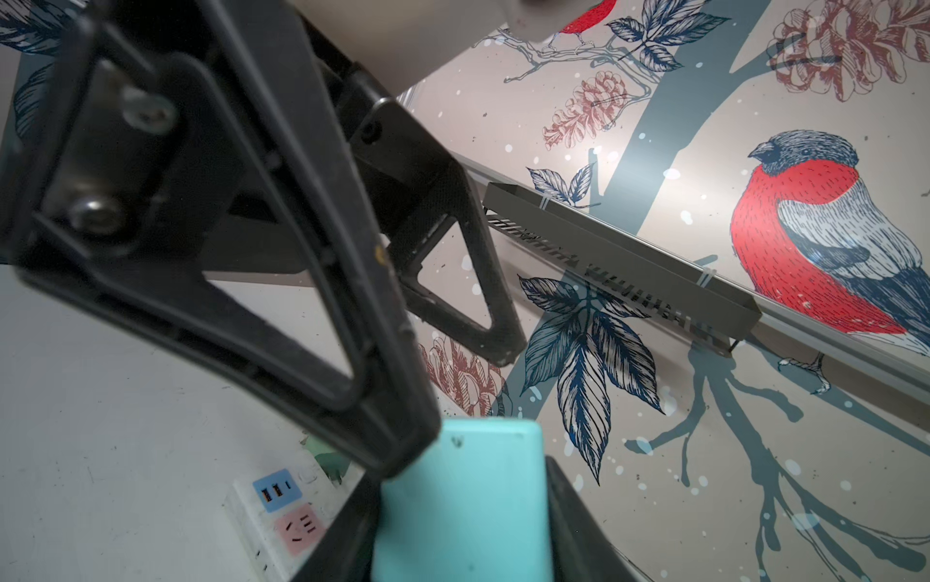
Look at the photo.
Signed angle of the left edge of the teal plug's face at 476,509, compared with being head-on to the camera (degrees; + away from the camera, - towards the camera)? 1
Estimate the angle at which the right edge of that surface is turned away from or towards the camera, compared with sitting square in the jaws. 3 degrees towards the camera.
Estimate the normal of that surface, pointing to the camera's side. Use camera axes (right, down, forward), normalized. [-0.04, -0.38, -0.92]
